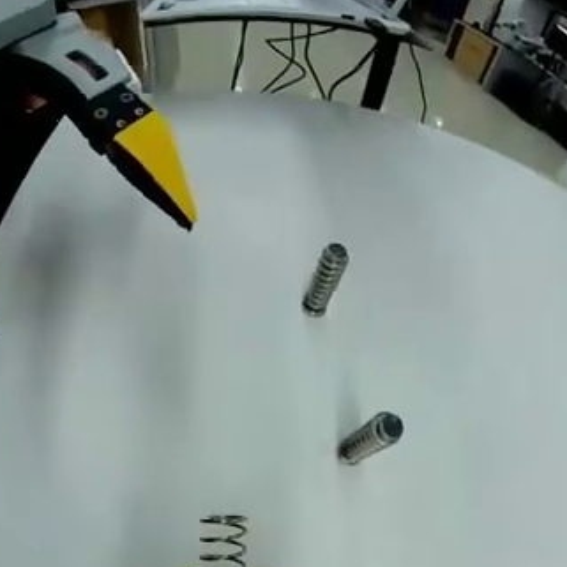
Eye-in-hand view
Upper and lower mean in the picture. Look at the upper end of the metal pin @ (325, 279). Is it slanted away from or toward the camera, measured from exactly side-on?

Toward the camera.

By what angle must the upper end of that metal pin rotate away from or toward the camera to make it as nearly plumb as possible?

Turn it 1° toward the camera.

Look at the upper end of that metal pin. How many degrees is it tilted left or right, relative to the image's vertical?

23° right.

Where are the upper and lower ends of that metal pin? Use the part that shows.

(340, 244) and (310, 314)

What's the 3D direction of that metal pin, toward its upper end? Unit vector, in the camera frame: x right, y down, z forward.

[0.18, -0.61, -0.77]

